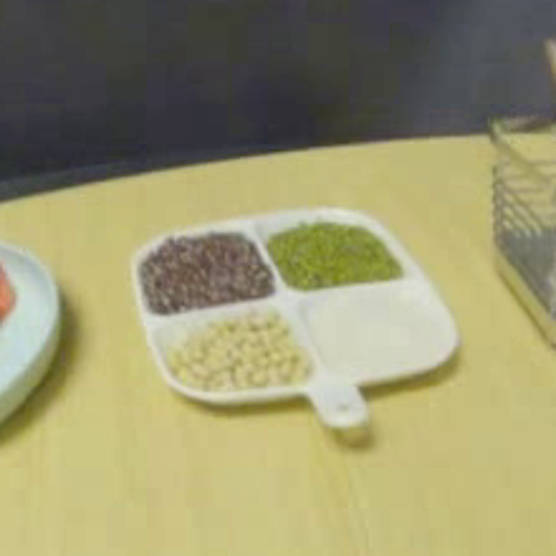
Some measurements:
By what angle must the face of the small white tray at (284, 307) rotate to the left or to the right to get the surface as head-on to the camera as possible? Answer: turn it right by 4 degrees
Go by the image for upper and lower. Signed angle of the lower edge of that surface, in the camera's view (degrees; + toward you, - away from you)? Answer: 51
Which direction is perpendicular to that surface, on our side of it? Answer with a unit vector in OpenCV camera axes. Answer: [-0.06, -0.80, -0.59]
